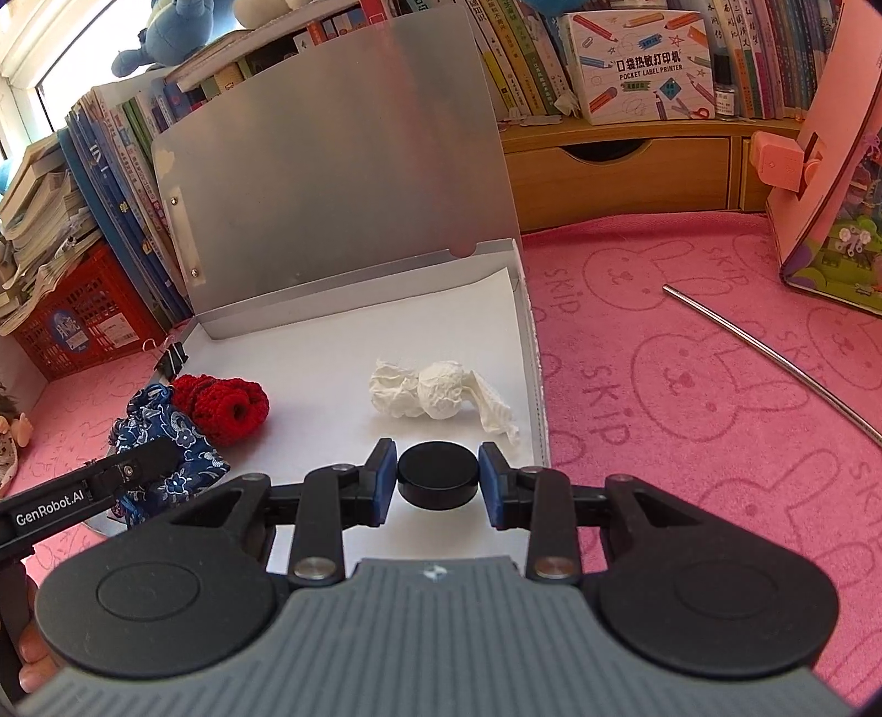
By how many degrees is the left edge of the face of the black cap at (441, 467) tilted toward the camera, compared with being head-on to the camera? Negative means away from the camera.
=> -5
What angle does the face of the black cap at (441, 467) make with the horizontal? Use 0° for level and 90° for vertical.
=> 16 degrees
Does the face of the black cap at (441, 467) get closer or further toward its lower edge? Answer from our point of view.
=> Closer
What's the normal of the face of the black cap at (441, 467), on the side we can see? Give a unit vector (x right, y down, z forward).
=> (-0.07, -0.85, -0.53)
